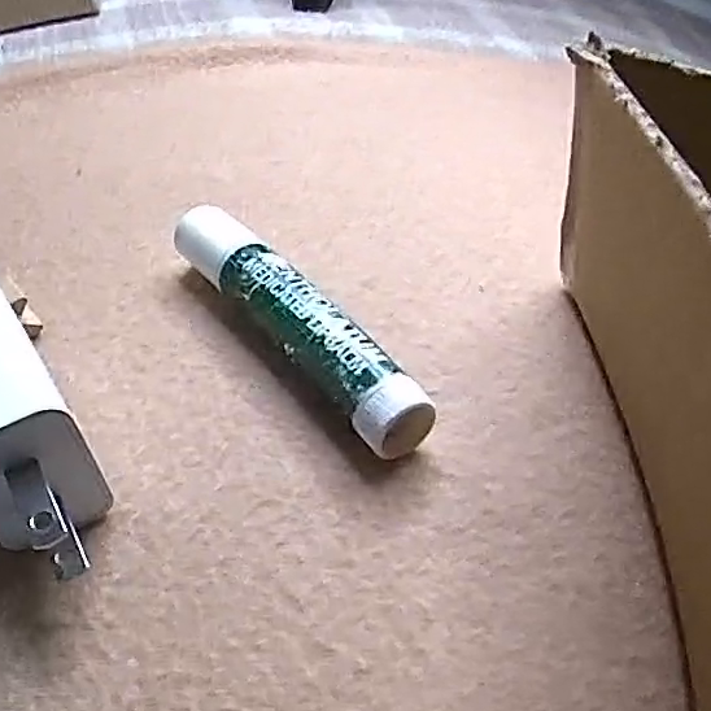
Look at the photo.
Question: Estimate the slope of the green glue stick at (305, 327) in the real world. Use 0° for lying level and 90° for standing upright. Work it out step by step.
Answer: Ends: right (418, 449); left (180, 217)
Axis, left to right (right, down, forward): (0.60, 0.61, -0.52)
Up: (0.04, -0.67, -0.74)
Result: 0 deg

